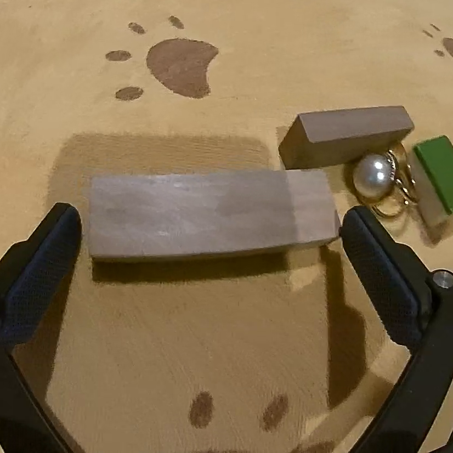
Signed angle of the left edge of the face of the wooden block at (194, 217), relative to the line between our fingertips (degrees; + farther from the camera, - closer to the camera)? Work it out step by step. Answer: Normal (right, down, forward): x=0.10, y=-0.33, z=-0.94
Line between the fingertips: x=1.00, y=-0.01, z=0.06
Result: -2
